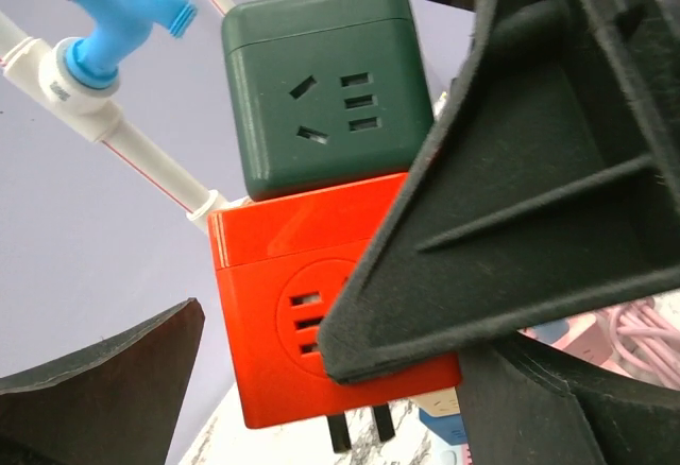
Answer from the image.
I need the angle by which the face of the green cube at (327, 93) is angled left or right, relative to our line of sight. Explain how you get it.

Normal (right, down, forward): (0.01, -0.10, -0.99)
Result: 1° left.

